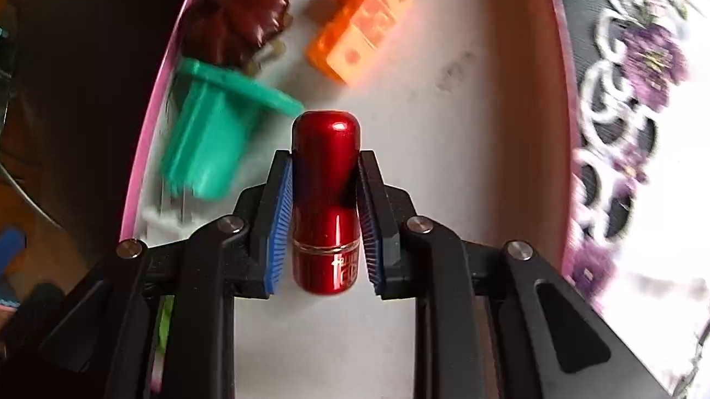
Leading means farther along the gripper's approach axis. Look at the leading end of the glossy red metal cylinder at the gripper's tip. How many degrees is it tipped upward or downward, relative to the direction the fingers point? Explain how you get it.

Ends: upper (327, 110); lower (323, 295)
Axis, lower to upper (right, down, forward): [0.02, -0.97, -0.25]
Fingers: [-0.09, -0.60, 0.80]
Result: 68 degrees upward.

